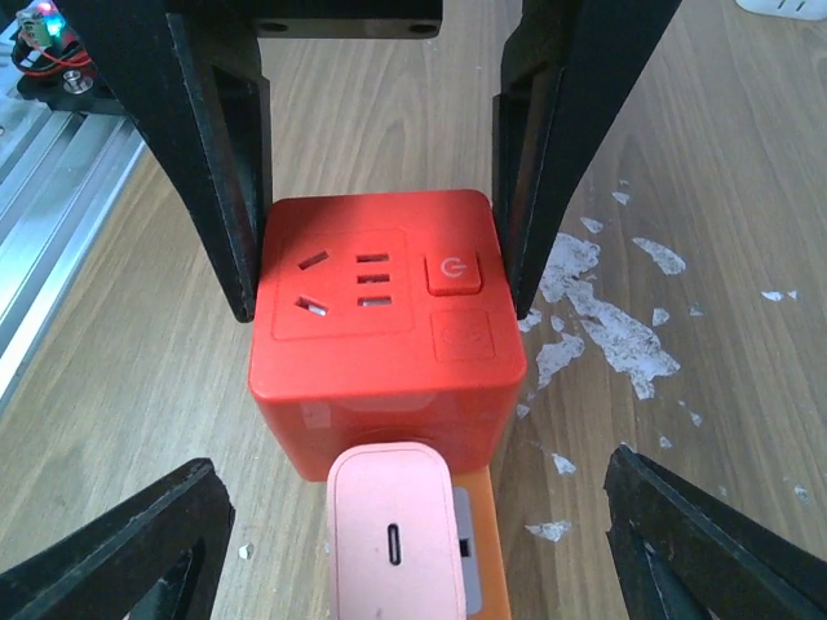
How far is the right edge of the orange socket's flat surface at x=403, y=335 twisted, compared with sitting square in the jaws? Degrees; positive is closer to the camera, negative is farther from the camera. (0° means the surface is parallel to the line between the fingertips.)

-1

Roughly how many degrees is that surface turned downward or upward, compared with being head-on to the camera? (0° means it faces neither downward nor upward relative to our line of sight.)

up by 31°

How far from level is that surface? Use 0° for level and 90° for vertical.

2°

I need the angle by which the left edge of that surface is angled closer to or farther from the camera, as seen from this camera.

farther by 1°

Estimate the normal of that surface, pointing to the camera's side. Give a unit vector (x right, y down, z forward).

x=0.00, y=-0.55, z=-0.83

